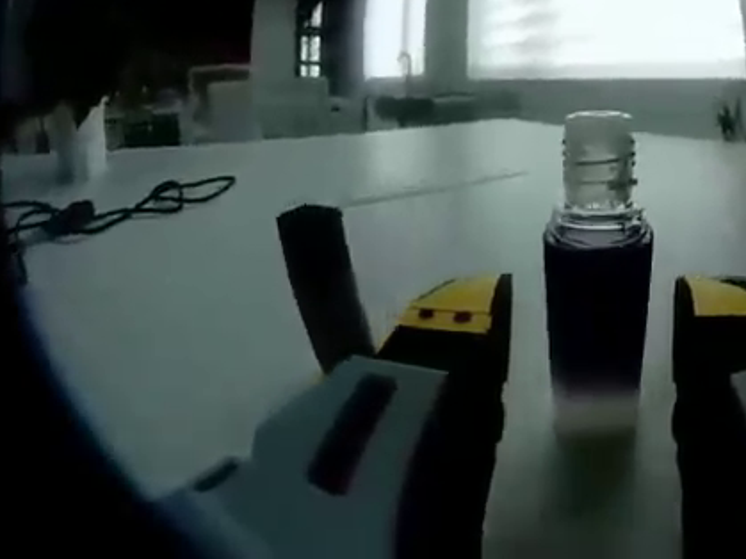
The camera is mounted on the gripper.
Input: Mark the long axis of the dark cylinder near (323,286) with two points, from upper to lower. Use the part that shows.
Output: (304,205) and (351,365)
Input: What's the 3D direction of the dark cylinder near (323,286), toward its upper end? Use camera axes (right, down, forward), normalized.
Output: (-0.19, -0.89, -0.41)
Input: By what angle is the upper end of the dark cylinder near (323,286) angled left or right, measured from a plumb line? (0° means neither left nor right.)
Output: 1 degree left
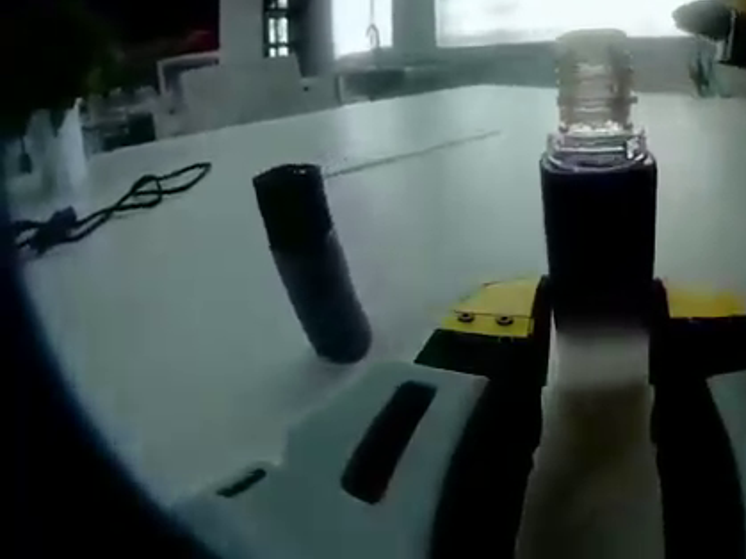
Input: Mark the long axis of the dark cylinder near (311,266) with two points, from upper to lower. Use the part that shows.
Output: (284,164) and (352,362)
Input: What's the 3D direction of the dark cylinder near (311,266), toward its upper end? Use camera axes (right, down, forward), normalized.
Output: (-0.23, -0.84, -0.49)
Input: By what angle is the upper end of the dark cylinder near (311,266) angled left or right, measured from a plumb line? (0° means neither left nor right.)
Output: 1 degree right
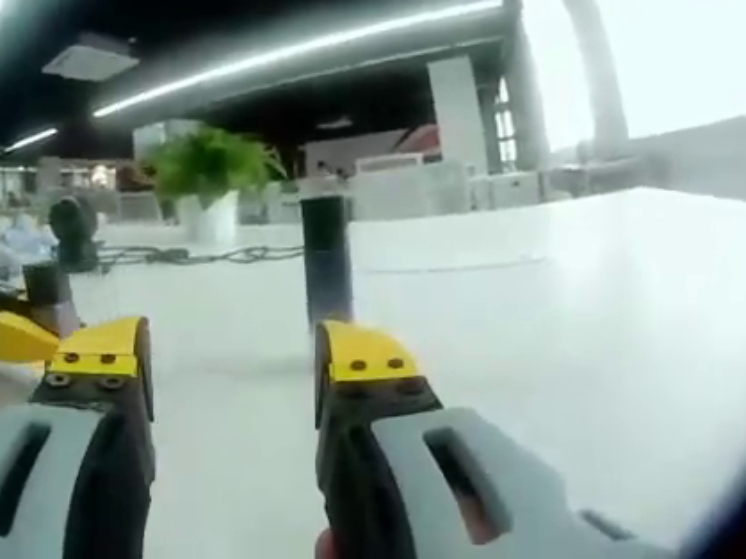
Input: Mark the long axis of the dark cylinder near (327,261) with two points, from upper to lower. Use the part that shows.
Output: (323,197) and (330,325)
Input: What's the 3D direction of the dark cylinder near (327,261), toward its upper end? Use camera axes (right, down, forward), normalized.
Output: (-0.06, -0.97, -0.23)
